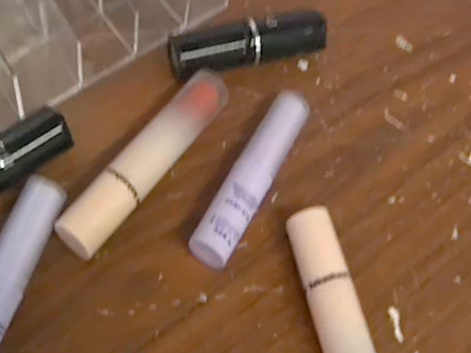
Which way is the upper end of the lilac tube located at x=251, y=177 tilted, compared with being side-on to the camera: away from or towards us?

away

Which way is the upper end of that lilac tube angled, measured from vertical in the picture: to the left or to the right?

right

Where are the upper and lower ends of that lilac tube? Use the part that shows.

x=298, y=94 and x=203, y=262

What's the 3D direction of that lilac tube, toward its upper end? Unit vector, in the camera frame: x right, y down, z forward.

[0.47, -0.75, 0.46]

